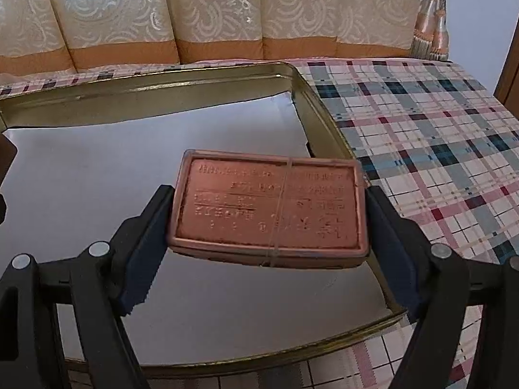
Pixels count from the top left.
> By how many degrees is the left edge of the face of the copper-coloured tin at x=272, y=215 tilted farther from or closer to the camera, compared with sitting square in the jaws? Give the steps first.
Normal (right, down, forward): x=-0.01, y=-0.44, z=-0.90
Line between the fingertips: x=1.00, y=0.01, z=-0.03
Result: 0°
